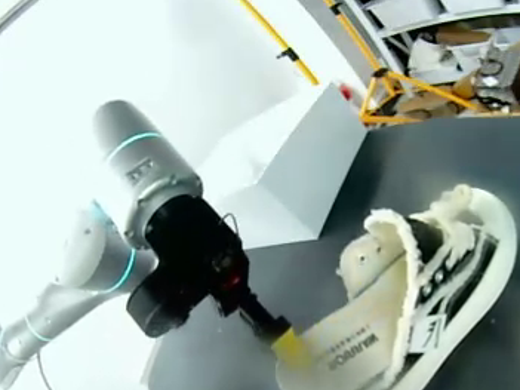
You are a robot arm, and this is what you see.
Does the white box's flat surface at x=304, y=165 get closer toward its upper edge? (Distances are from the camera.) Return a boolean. False
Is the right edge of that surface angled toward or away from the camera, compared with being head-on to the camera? Away.
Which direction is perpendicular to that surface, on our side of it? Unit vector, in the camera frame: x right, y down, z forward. (0.61, -0.19, -0.77)
